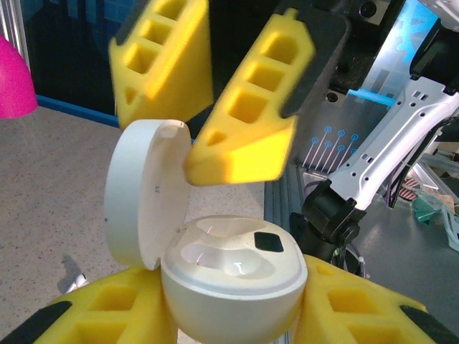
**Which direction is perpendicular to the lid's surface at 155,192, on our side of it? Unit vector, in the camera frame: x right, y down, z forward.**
[1.00, 0.06, -0.06]

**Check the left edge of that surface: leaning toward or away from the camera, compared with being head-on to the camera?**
toward

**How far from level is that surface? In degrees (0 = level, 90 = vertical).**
77°

